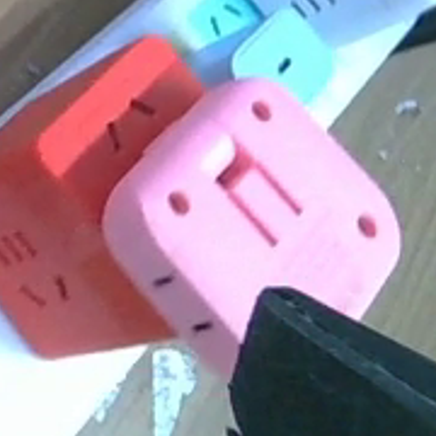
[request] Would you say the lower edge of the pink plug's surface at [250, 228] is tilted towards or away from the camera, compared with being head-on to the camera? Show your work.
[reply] Normal (right, down, forward): (0.66, -0.23, -0.71)
Result: Towards the camera
